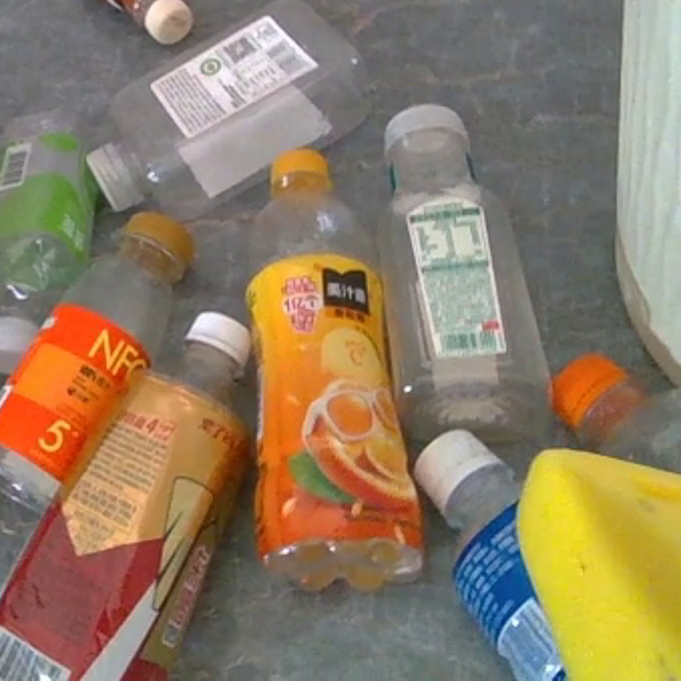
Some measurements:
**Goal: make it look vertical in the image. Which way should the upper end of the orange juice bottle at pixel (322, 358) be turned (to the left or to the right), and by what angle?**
turn it 6 degrees right

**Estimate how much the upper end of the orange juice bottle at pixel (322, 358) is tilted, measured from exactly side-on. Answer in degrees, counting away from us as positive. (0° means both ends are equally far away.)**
30

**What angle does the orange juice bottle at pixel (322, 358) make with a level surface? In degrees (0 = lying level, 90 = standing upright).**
1 degree

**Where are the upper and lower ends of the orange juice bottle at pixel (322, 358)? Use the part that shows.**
(302, 151) and (344, 590)

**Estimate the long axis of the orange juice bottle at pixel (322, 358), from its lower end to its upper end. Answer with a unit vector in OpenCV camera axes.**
[-0.08, -0.87, 0.49]

